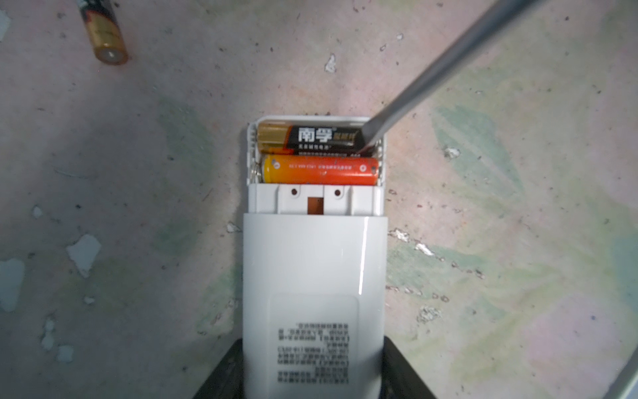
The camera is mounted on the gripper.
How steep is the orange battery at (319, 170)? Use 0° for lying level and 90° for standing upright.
3 degrees.
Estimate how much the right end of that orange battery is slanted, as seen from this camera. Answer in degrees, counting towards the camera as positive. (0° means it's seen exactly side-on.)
-1
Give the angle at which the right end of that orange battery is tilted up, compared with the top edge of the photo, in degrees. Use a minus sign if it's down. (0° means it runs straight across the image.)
-2
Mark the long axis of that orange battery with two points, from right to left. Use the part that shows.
(379, 172) and (261, 169)
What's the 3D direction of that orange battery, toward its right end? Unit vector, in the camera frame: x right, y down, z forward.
x=1.00, y=0.03, z=0.02
